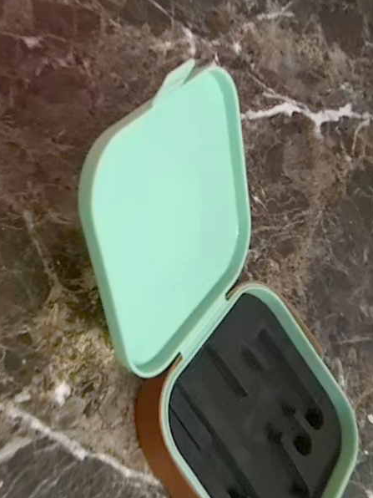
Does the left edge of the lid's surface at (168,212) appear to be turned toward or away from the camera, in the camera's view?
Toward.
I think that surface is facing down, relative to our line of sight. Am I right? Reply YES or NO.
YES
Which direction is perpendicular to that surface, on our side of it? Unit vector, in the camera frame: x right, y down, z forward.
[0.87, 0.23, -0.44]
